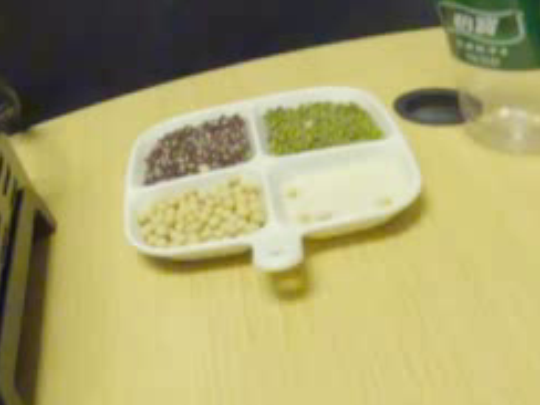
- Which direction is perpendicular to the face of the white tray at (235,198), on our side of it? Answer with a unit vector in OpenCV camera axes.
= (-0.22, -0.75, -0.62)
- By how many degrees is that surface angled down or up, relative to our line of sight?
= up by 51 deg
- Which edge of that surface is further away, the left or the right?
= left
